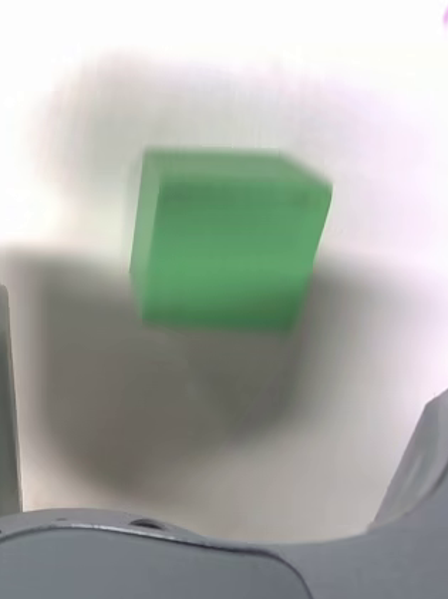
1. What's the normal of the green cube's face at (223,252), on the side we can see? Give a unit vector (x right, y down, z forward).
(0.20, 0.40, -0.90)
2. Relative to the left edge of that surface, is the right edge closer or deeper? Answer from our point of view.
Deeper
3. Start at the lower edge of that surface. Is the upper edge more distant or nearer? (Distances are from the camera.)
Nearer
